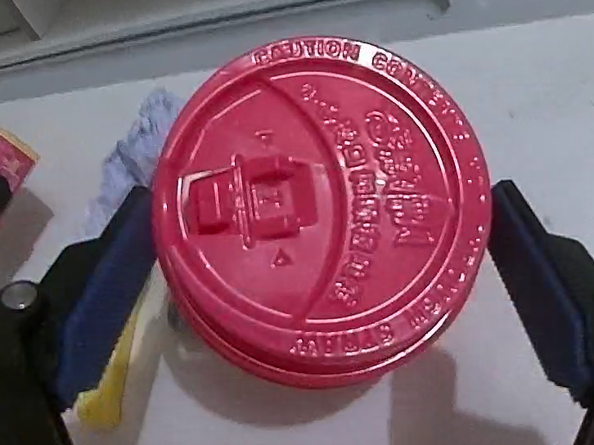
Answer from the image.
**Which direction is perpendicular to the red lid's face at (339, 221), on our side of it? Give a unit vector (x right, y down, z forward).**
[-0.04, -0.21, -0.98]

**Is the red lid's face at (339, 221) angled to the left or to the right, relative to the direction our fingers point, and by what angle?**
0°

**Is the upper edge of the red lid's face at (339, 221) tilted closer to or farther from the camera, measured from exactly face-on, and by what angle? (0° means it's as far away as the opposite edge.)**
farther by 12°

